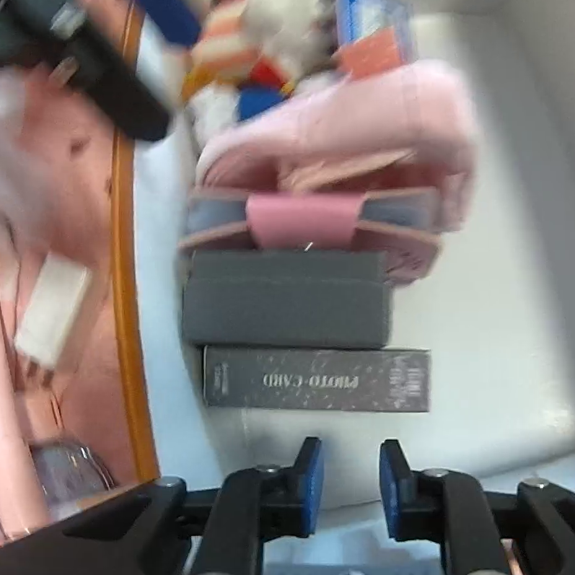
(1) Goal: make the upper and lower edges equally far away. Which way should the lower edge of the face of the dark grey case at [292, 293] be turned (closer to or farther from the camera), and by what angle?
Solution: Turn it 6 degrees farther from the camera
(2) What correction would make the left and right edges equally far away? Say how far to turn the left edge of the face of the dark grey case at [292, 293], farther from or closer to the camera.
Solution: Turn it 7 degrees closer to the camera
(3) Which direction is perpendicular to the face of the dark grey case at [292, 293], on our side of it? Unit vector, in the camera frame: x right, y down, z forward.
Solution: x=-0.13, y=-0.11, z=-0.98
